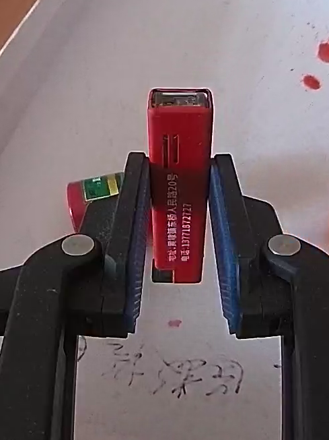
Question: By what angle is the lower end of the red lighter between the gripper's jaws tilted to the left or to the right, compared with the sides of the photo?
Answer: Left by 2 degrees

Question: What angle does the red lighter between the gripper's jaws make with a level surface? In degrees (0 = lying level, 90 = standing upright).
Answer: 56 degrees

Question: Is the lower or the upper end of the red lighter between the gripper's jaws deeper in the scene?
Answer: Lower

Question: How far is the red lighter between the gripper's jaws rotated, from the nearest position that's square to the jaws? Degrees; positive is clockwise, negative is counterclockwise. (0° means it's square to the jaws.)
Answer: 1

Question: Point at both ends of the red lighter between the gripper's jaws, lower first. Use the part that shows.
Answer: (175,284) and (181,87)

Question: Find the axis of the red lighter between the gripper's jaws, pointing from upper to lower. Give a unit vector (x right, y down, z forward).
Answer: x=-0.01, y=0.80, z=0.61

